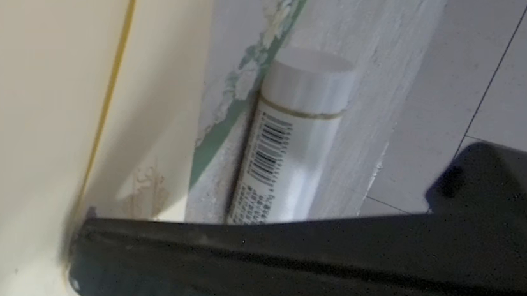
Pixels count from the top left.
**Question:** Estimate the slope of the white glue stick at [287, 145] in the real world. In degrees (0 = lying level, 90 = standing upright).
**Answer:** 2 deg

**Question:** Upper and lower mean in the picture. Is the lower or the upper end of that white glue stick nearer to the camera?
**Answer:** The upper end

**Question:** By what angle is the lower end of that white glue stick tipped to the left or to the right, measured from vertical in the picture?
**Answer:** 19 deg to the left

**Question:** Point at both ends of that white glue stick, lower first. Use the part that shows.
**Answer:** [256, 236] and [320, 51]

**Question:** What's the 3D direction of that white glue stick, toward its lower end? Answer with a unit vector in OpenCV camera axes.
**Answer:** x=-0.26, y=0.84, z=0.47

